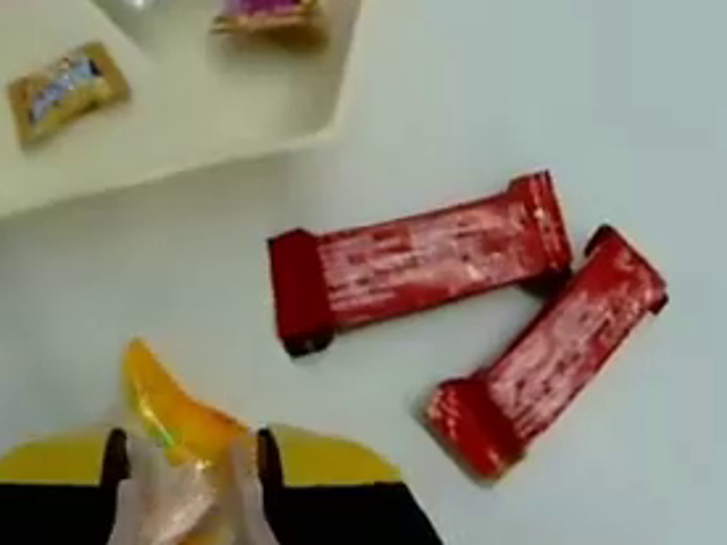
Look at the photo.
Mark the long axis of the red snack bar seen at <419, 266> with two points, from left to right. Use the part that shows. <270, 304> and <564, 221>
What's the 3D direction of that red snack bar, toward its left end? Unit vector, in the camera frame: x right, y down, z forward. (-0.95, 0.24, -0.18)
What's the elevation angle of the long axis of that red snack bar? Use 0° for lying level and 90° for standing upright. 0°.
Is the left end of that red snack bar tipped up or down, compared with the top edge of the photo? Down.
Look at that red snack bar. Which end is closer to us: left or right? The left end.
